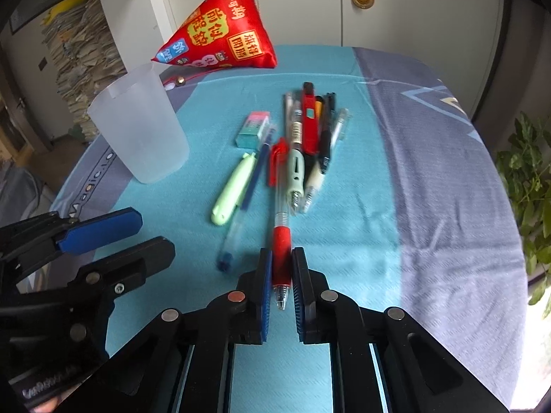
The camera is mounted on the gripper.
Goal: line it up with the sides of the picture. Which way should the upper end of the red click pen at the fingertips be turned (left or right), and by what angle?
turn it 2° right
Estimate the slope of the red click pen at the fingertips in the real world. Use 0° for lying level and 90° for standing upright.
6°
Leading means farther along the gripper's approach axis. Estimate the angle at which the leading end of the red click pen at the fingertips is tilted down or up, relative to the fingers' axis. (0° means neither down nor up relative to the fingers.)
35° up
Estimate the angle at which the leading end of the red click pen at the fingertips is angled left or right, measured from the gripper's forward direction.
2° left
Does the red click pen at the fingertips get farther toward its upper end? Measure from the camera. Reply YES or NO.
YES
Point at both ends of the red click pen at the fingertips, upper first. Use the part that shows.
(x=277, y=138) and (x=284, y=309)
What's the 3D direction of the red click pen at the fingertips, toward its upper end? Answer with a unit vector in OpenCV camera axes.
[-0.02, -0.79, 0.61]
